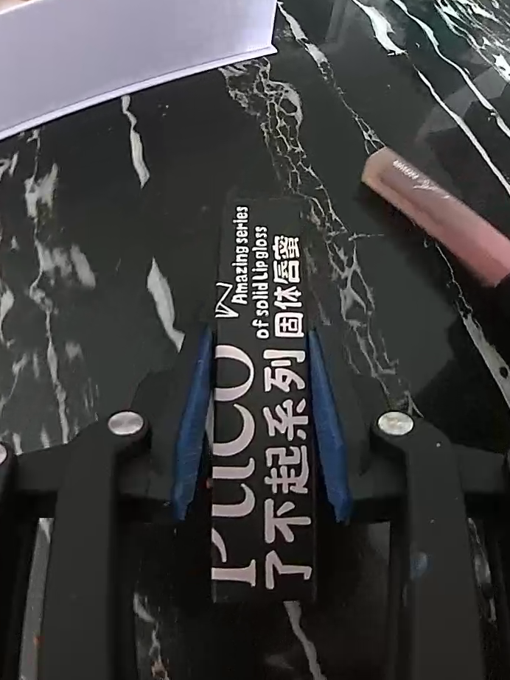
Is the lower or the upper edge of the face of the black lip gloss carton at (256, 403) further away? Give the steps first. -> Normal (right, down, forward): [0.01, -0.30, -0.95]
Result: upper
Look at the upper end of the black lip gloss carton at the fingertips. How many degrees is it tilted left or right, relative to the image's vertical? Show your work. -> Ends: upper (256, 198); lower (264, 602)
Result: 1 deg left
